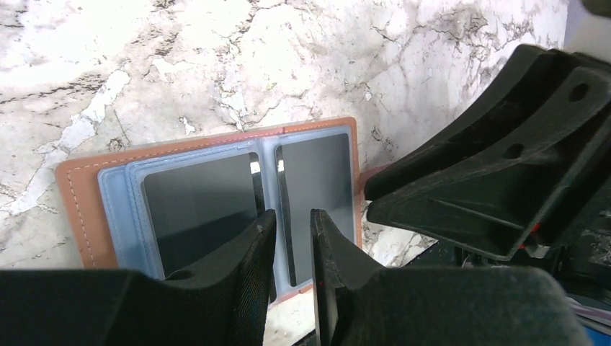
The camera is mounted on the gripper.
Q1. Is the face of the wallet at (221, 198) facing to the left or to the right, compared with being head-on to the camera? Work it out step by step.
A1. Normal (right, down, forward): x=0.63, y=0.13, z=-0.77
Result: to the right

